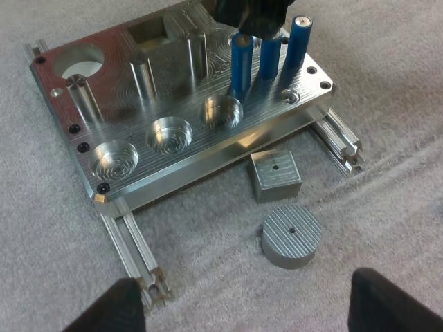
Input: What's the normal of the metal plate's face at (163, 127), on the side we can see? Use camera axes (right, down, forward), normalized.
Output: x=0.00, y=-0.51, z=-0.86
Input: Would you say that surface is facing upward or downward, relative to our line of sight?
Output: Up
